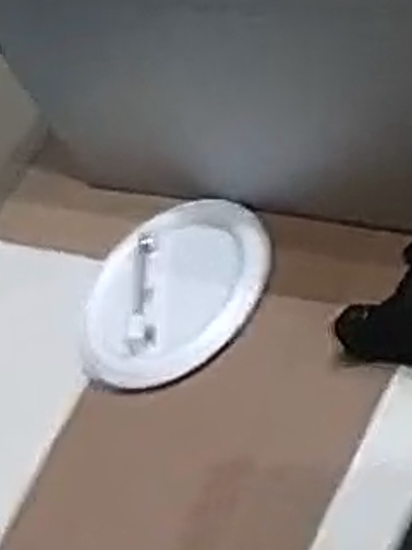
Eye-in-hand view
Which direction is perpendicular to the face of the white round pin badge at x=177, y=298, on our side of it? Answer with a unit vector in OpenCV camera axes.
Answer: [-0.51, -0.60, -0.62]
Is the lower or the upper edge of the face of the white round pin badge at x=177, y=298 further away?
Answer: upper
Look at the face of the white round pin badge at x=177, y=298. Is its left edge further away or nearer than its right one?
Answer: further away
